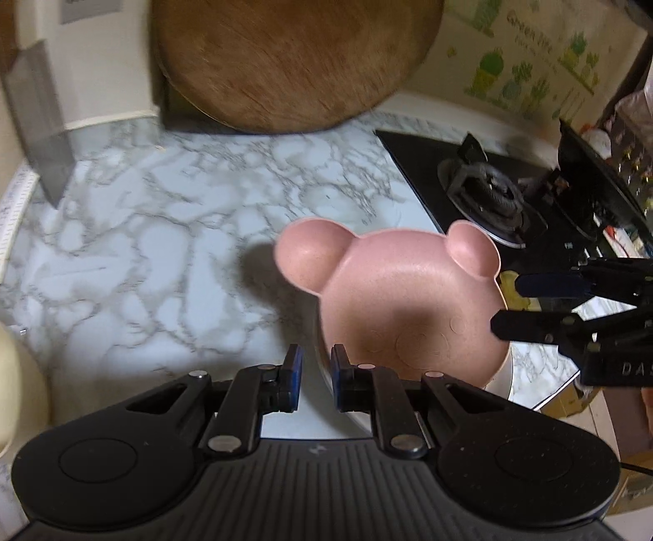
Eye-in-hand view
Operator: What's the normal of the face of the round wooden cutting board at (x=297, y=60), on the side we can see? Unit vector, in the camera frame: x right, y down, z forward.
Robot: (0.38, 0.83, -0.41)
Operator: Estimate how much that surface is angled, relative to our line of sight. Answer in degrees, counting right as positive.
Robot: 20
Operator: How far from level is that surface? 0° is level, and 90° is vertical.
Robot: 87°
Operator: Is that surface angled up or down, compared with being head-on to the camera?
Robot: Down
